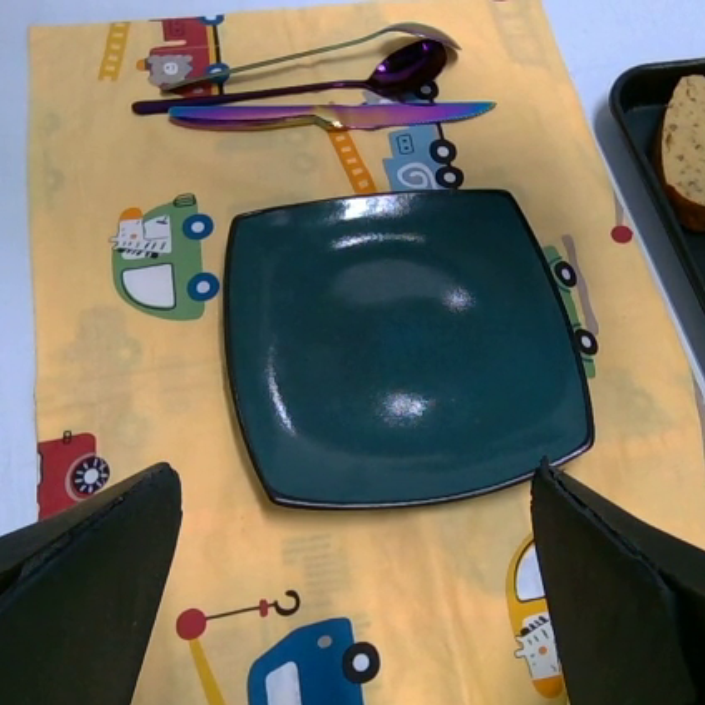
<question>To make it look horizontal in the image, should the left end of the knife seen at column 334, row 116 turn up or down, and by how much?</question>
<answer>Turn it up by 1 degree</answer>
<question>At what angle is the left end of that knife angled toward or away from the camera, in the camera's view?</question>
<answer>Toward the camera by 3 degrees</answer>
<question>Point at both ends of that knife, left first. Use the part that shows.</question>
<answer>column 170, row 119 and column 494, row 114</answer>
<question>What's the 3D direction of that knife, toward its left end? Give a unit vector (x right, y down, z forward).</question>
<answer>[-1.00, 0.05, -0.07]</answer>
